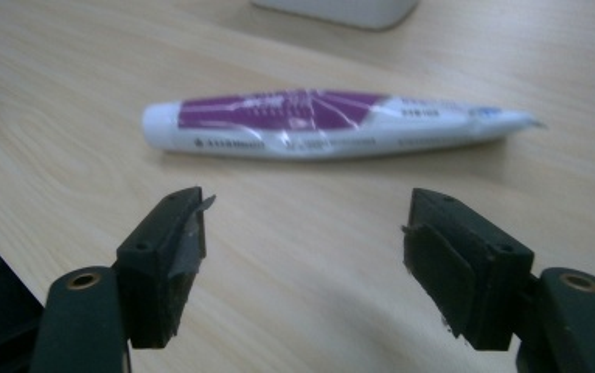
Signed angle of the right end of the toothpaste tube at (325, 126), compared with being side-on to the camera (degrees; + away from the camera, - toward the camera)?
-8
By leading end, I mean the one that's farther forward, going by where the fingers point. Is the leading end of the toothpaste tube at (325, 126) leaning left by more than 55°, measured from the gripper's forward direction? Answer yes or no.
Yes
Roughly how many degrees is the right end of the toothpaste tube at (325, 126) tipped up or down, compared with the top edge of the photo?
Up by 1°
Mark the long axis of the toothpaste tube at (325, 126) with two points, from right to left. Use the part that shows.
(538, 124) and (144, 128)
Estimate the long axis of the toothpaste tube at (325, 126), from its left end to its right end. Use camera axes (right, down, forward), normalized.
(0.98, 0.03, -0.18)
